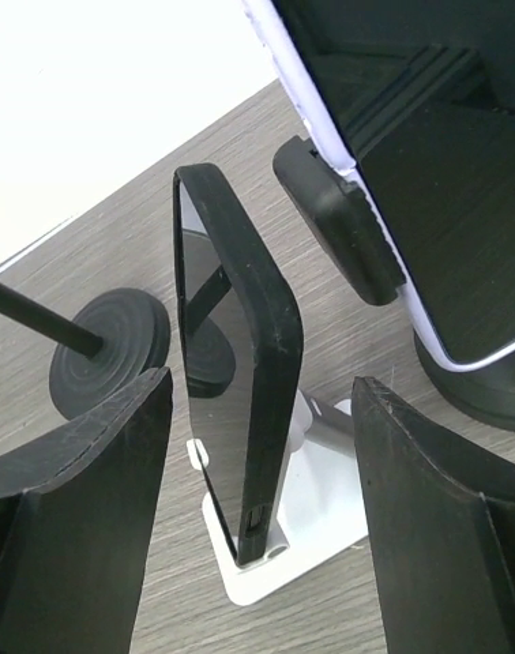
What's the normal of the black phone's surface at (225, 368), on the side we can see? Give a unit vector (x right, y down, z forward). (-0.93, 0.23, -0.29)
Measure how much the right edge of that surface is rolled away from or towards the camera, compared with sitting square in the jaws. 67 degrees towards the camera
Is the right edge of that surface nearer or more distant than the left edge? nearer
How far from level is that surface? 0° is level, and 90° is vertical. 53 degrees
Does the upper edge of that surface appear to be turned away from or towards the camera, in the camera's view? towards the camera
